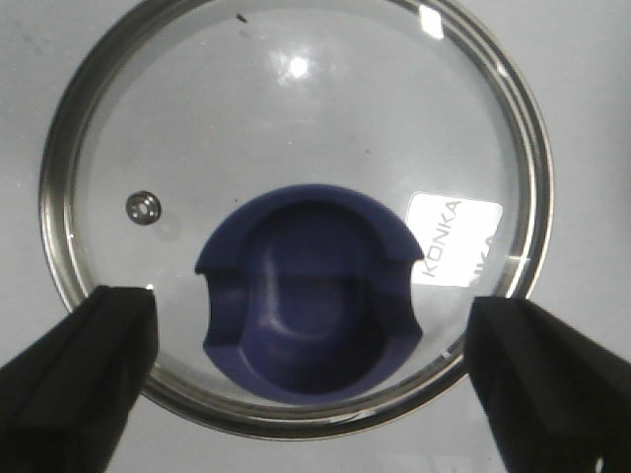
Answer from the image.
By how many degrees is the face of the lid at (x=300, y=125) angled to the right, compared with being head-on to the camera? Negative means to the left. 3
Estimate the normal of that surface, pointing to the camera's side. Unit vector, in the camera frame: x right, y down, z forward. (0.08, 0.34, -0.94)
